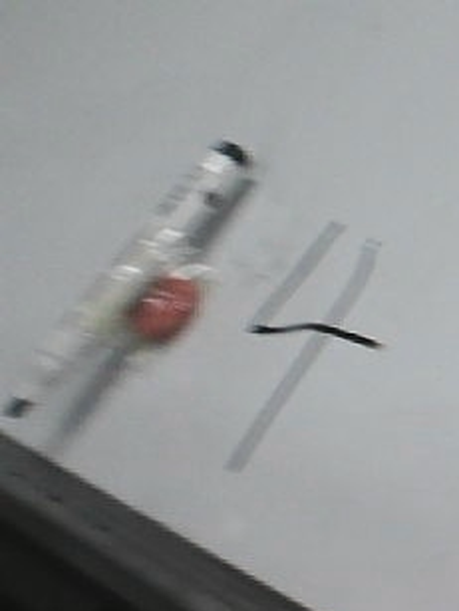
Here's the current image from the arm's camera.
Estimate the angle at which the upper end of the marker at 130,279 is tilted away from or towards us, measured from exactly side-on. 10 degrees away
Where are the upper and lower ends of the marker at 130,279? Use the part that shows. 247,152 and 7,414
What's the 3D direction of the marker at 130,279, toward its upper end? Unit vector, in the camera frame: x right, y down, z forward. x=0.62, y=-0.76, z=0.20
